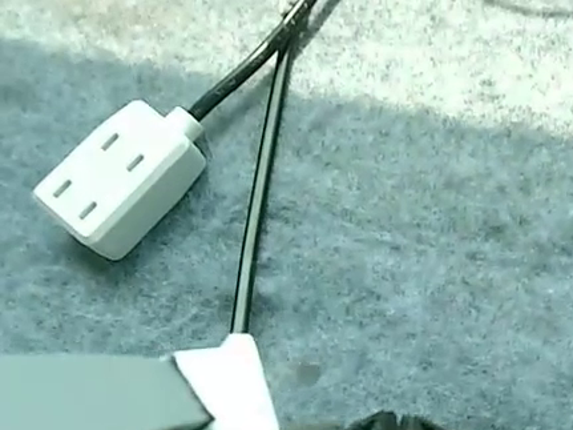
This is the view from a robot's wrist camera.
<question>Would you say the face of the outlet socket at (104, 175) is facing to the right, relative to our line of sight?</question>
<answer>no</answer>
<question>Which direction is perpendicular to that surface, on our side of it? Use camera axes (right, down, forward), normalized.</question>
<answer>(-0.23, -0.38, -0.90)</answer>
